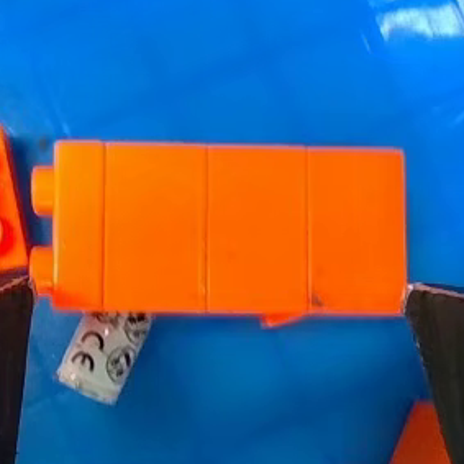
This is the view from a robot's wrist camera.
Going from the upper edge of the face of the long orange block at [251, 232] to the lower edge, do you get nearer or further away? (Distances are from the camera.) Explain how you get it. Normal (right, down, forward): x=0.14, y=-0.17, z=-0.98
Result: nearer
